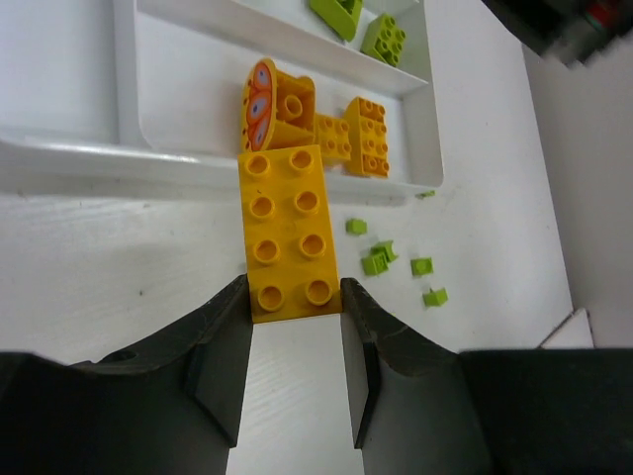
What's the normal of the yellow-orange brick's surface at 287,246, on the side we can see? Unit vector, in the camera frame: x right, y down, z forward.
x=0.00, y=-0.22, z=-0.98
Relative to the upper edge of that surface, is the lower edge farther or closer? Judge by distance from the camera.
Closer
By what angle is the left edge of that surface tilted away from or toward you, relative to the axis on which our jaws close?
Toward me by 1 degree
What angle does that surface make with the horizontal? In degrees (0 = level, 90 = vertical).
40 degrees
